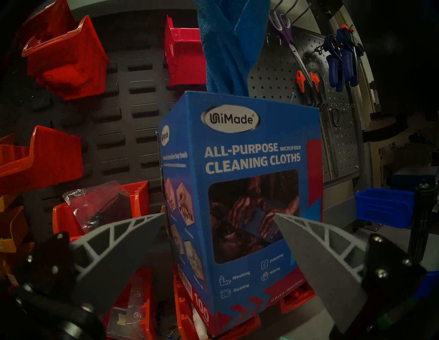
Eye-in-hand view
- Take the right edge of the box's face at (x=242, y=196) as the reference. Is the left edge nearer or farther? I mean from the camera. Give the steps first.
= Normal (right, down, forward): [0.40, 0.05, -0.92]
Result: Nearer.
